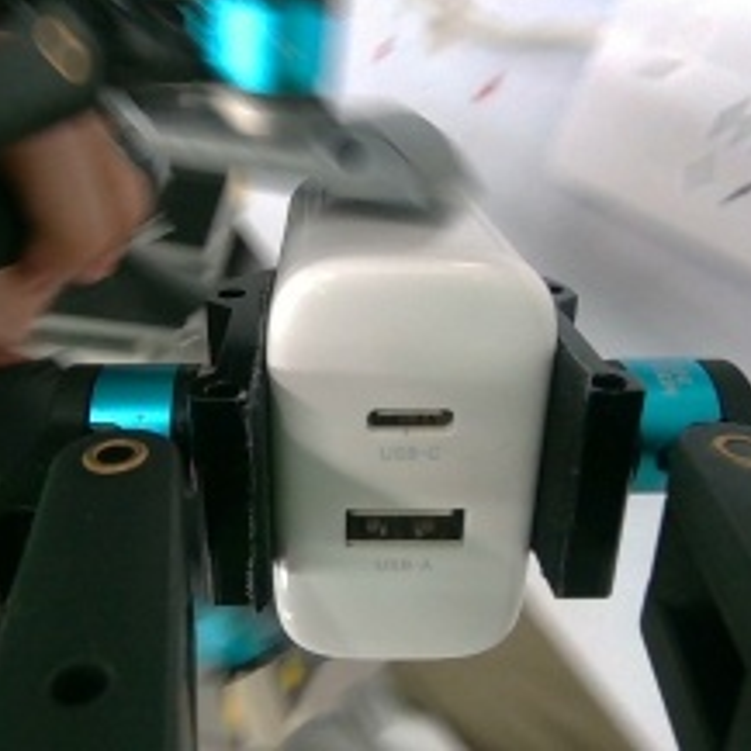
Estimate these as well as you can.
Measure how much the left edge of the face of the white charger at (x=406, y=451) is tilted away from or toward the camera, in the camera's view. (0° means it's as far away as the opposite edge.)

7° toward

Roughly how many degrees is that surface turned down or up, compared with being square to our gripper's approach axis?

2° up

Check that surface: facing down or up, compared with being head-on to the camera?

down

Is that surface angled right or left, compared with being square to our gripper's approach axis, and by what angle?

1° left

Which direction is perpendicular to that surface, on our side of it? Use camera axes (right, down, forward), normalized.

[0.07, 0.33, -0.94]

